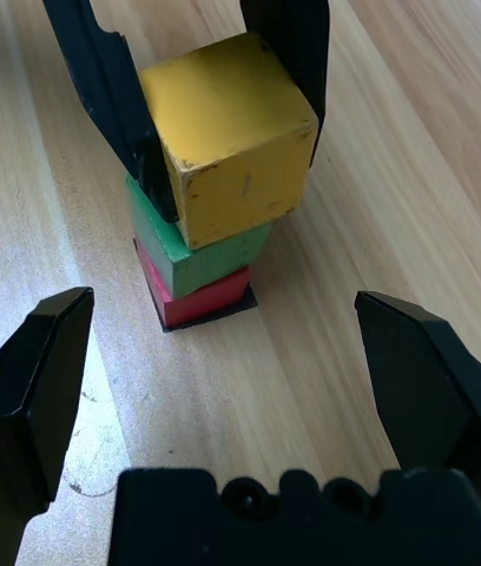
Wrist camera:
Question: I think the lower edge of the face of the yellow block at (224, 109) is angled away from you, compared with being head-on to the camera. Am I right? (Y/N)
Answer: N

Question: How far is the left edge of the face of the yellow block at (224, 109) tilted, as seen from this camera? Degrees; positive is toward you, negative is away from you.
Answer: 3

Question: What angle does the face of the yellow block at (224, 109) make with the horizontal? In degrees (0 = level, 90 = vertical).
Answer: 3 degrees

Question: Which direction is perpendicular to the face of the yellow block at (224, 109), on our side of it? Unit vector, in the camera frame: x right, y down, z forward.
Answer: x=0.08, y=-0.38, z=-0.92

